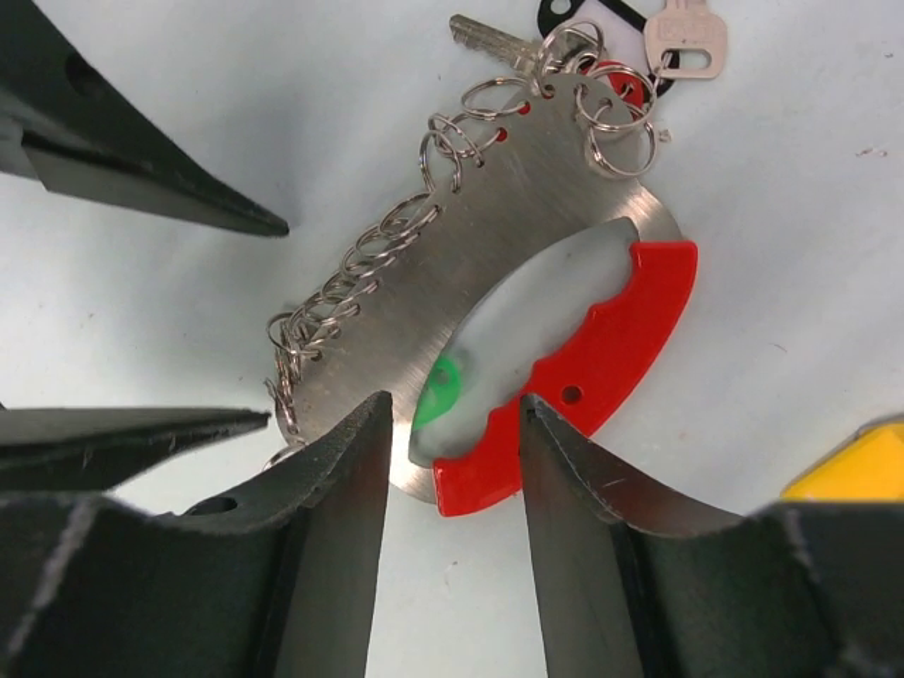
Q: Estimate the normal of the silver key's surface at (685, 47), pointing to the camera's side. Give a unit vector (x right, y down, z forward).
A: [-0.19, 0.08, -0.98]
